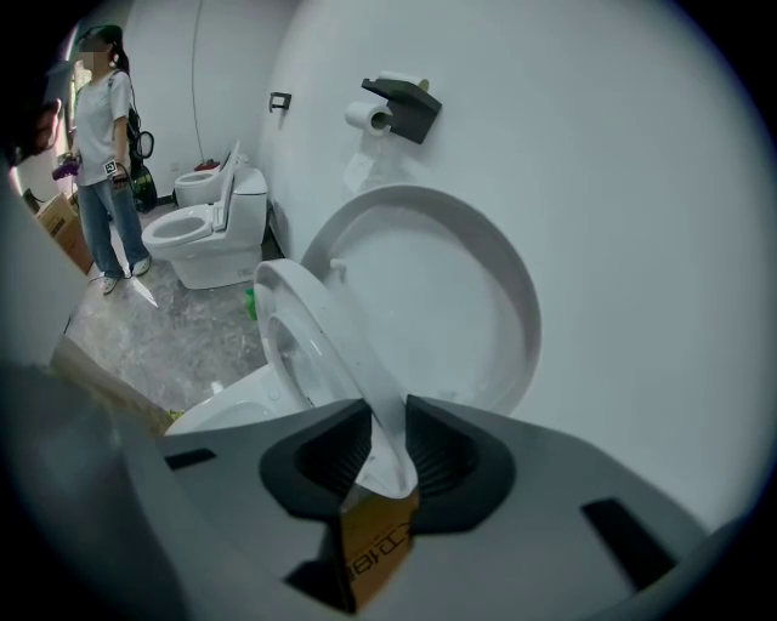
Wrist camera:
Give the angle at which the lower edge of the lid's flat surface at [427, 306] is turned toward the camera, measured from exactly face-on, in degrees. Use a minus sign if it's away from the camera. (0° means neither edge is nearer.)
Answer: -15
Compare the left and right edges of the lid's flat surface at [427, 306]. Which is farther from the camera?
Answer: left
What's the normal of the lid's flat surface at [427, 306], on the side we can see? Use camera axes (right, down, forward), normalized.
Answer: x=-0.60, y=0.25, z=-0.76
